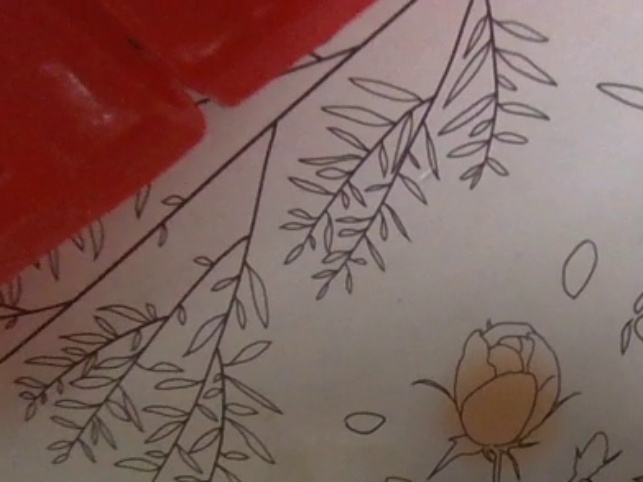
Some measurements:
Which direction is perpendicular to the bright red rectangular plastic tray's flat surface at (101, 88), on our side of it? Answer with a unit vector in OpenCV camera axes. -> x=0.26, y=0.67, z=-0.70
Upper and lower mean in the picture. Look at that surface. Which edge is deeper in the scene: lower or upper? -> The lower edge
